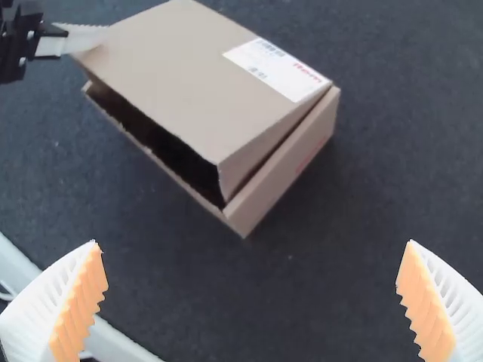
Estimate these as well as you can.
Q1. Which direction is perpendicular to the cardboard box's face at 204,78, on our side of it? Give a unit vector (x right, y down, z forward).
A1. [0.08, -0.57, -0.82]

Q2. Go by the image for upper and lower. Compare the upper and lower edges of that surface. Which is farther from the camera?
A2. The upper edge

